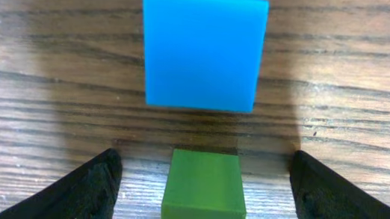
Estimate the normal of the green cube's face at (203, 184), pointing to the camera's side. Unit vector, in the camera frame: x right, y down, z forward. [0.07, -0.86, -0.50]
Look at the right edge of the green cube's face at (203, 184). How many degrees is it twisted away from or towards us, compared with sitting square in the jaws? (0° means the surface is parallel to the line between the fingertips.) 4° away
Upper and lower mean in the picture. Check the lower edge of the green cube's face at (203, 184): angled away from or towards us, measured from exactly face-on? Towards
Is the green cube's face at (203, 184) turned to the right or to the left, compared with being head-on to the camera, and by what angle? 7° right
